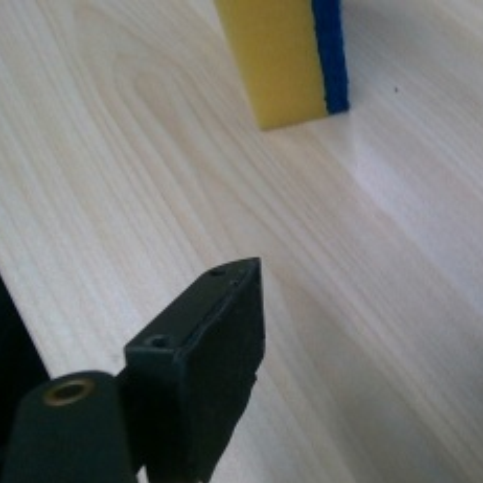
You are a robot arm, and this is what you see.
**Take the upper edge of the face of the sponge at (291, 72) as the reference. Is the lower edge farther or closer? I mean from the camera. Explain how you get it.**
Normal (right, down, forward): (0.11, 0.87, -0.48)
Result: farther

